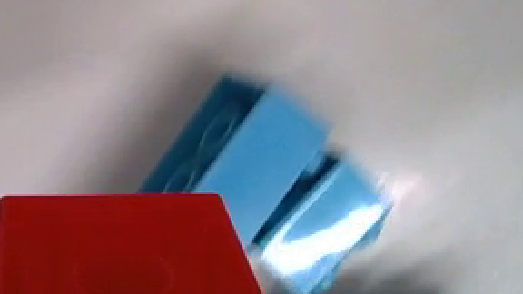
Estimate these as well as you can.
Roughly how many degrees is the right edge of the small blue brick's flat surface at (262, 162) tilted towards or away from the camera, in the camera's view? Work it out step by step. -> Normal (right, down, forward): [0.37, 0.19, -0.91]
Result: 22° away
